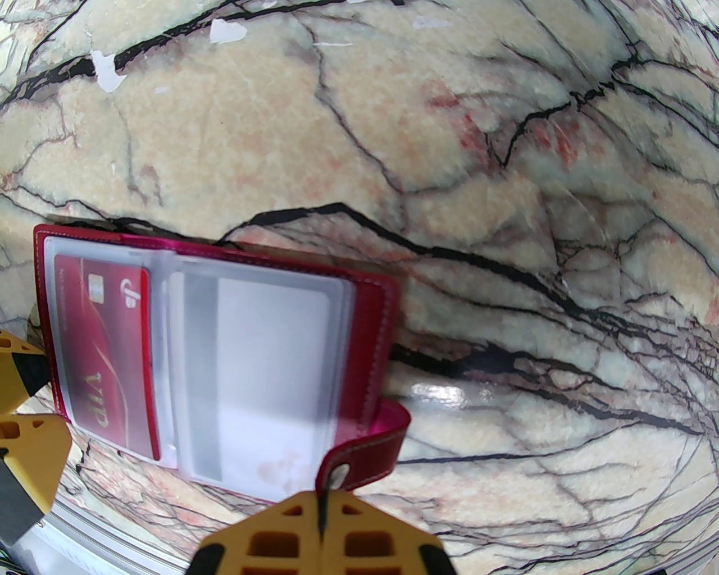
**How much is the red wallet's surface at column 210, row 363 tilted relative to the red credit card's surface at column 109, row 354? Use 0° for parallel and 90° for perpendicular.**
1 degree

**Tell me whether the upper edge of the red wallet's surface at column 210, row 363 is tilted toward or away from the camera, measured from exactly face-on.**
Toward the camera

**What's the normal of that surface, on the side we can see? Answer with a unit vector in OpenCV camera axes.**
(-0.06, 0.21, -0.98)

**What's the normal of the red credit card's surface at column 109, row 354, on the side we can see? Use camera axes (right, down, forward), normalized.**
(-0.07, 0.22, -0.97)

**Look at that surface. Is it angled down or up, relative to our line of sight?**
Down

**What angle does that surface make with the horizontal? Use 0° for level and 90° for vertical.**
0 degrees

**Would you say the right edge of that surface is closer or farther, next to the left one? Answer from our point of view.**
Closer

